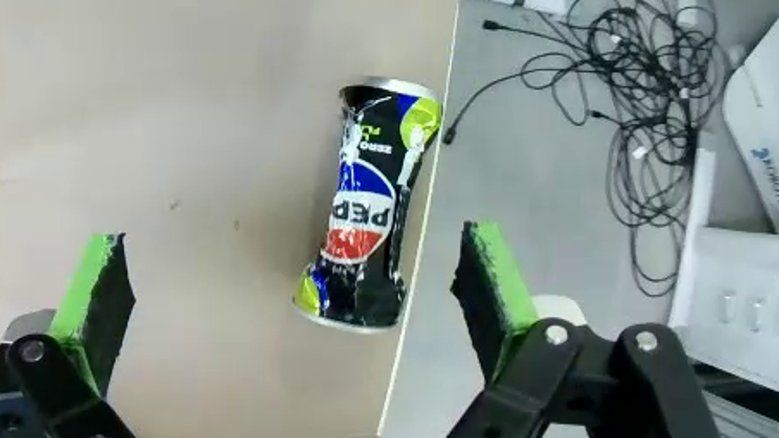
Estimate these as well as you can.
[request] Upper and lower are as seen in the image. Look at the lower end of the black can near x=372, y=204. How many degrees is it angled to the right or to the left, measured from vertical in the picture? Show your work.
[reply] Ends: lower x=344, y=327; upper x=398, y=80
Result: left by 12°
